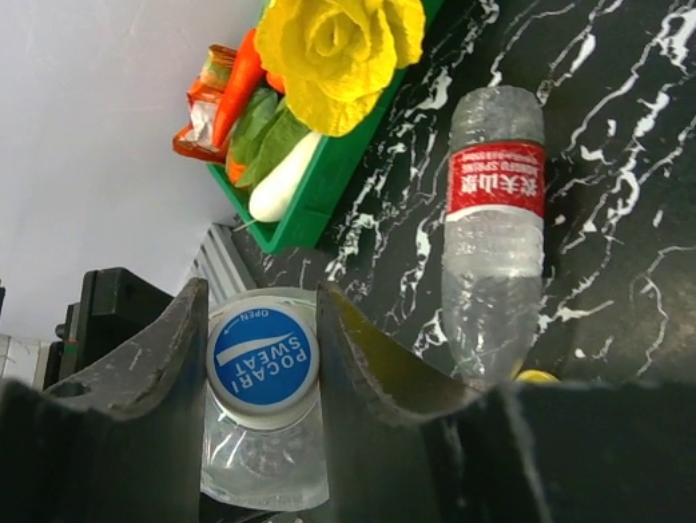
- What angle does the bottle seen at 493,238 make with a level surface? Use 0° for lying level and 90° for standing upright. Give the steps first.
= Ends: lower 487,390; upper 499,86
Axis, upper to lower (right, down, forward): [-0.07, 1.00, -0.03]
Up: [-0.75, -0.15, -0.65]
Result: 5 degrees
